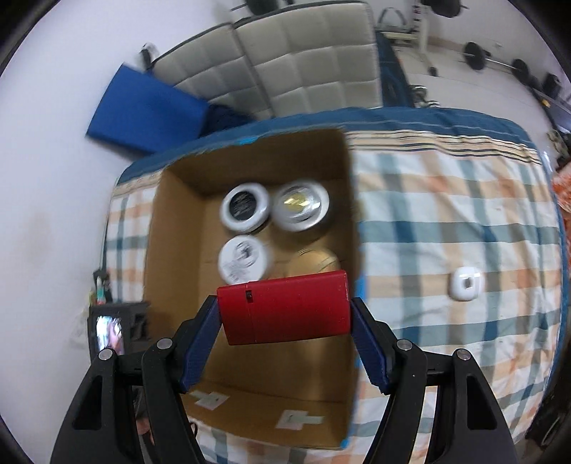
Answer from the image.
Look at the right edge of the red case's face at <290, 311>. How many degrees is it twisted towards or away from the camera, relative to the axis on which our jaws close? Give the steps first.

Normal (right, down, forward): x=-0.07, y=-0.09, z=-0.99
Line between the fingertips: x=1.00, y=0.00, z=0.01
Result: Towards by 5°.

